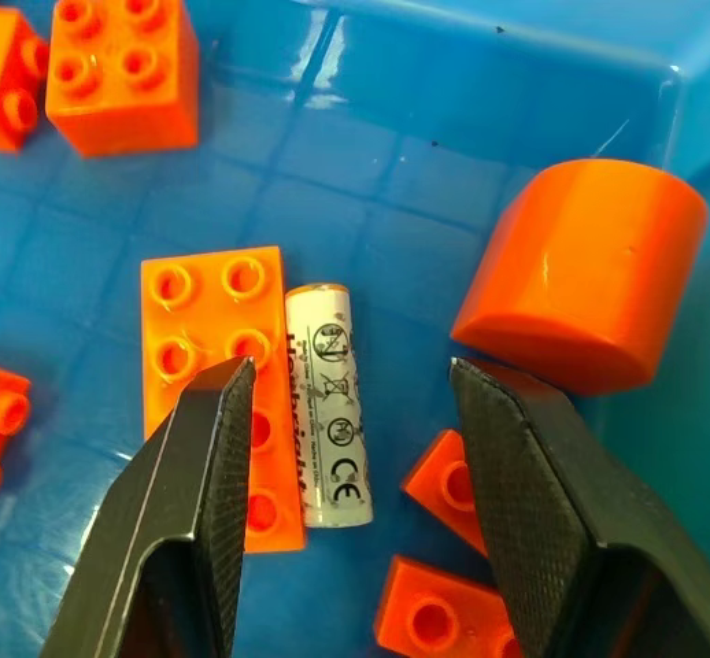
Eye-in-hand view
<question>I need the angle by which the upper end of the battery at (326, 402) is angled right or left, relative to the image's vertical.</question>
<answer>3° left</answer>
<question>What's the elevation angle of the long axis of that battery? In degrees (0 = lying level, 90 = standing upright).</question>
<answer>1°</answer>
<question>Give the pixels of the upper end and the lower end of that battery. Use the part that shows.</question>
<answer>(319, 283) and (333, 527)</answer>
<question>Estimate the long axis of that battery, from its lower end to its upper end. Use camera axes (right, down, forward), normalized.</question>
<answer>x=-0.07, y=-0.97, z=0.22</answer>
